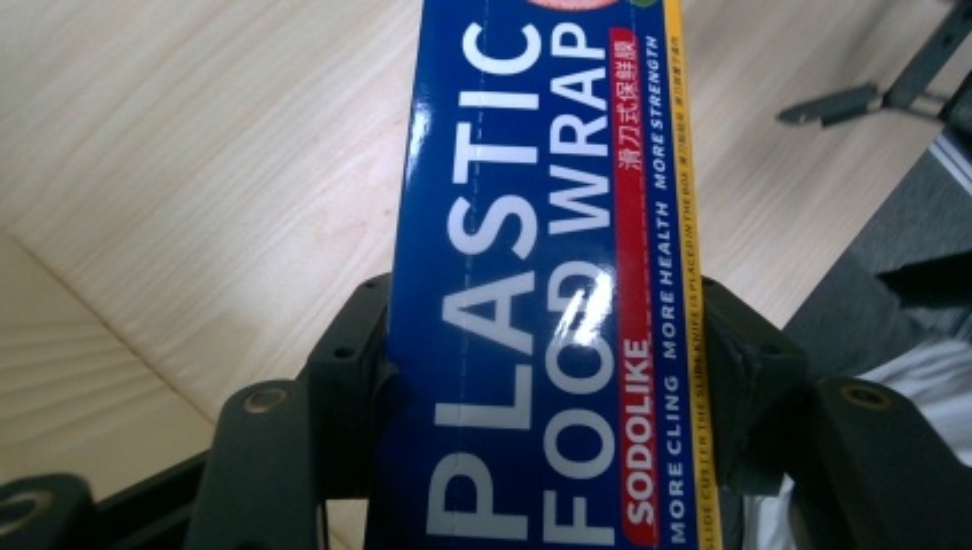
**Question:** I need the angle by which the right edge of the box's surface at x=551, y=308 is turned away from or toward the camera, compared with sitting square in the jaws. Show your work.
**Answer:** Normal (right, down, forward): (0.00, -0.28, -0.96)
Line between the fingertips: (1.00, 0.00, 0.00)
Result: 0 degrees

